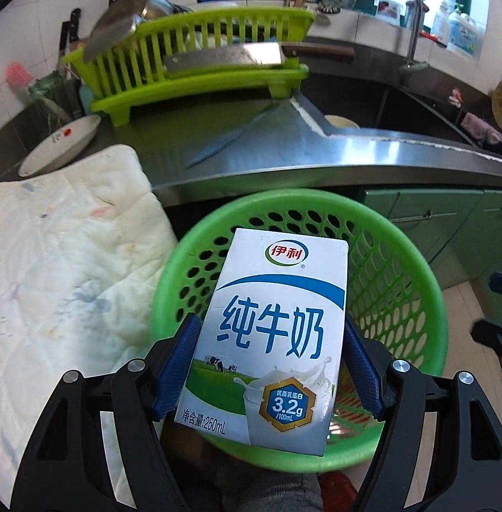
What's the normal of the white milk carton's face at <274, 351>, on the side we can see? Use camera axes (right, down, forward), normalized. x=-0.16, y=-0.57, z=-0.80
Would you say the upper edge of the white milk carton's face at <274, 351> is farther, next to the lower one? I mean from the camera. yes
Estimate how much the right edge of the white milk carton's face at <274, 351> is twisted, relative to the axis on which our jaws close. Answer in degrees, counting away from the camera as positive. -7
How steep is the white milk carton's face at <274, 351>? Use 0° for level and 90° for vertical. 7 degrees
